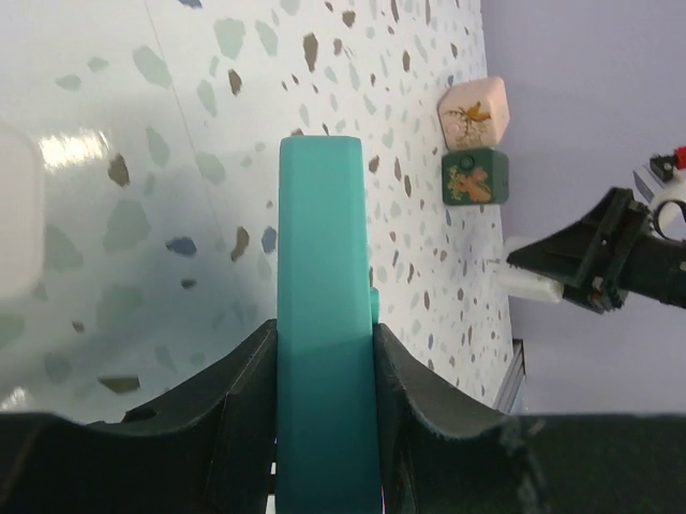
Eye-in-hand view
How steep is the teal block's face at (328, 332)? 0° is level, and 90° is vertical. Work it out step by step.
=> Normal (right, down, forward): x=0.05, y=-0.31, z=-0.95
Up: x=0.81, y=0.02, z=-0.58
Result: 54°.
